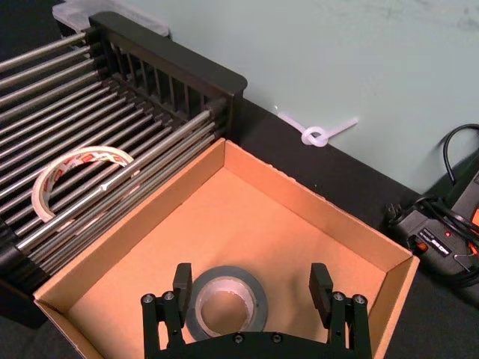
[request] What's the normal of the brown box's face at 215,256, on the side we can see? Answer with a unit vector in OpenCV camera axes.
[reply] x=0.06, y=-0.62, z=-0.78
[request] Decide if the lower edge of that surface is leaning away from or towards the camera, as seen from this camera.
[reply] Towards the camera.
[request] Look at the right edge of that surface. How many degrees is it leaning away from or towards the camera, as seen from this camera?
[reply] 0°.
